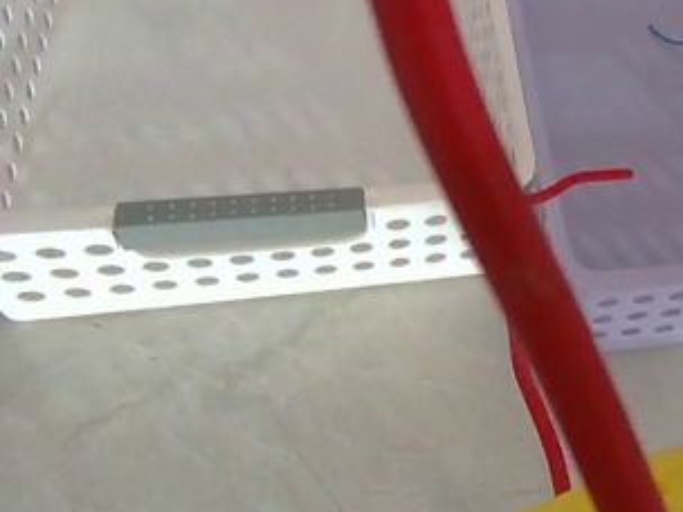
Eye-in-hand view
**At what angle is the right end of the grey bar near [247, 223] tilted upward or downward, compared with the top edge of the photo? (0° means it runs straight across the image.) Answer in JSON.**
{"direction": "up", "degrees": 4}

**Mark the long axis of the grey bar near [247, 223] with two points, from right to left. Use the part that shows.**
[366, 214] and [113, 233]

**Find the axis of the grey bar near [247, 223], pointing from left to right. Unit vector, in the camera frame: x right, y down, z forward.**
[1.00, -0.08, -0.01]

